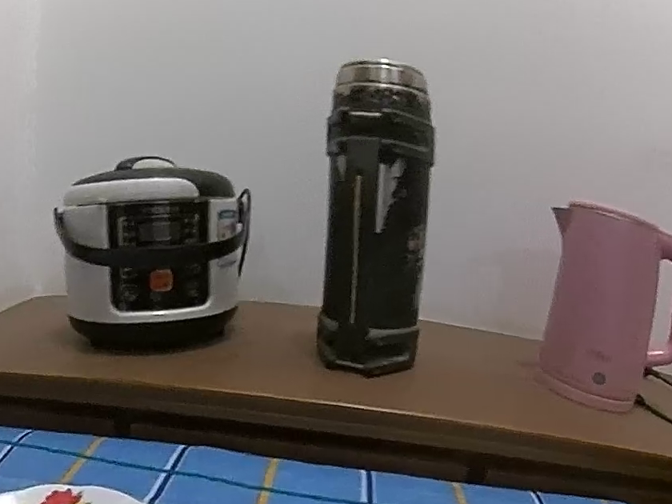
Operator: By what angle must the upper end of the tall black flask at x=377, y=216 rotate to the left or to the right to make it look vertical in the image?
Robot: turn it 3 deg to the left
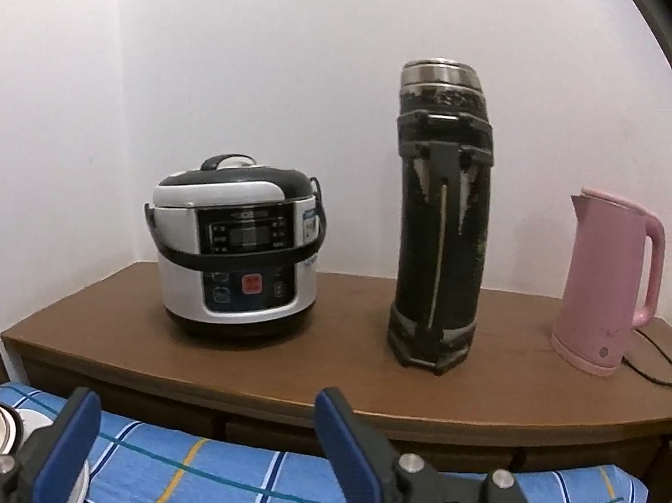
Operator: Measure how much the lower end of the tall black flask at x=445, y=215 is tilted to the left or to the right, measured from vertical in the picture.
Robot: 2 deg to the left
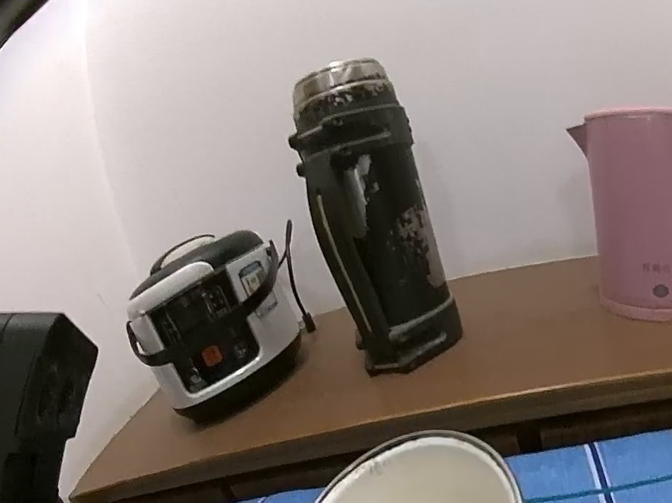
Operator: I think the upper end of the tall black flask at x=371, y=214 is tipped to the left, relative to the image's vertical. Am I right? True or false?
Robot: true
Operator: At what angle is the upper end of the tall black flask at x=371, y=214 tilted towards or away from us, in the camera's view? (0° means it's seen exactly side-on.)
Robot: 3 deg towards us
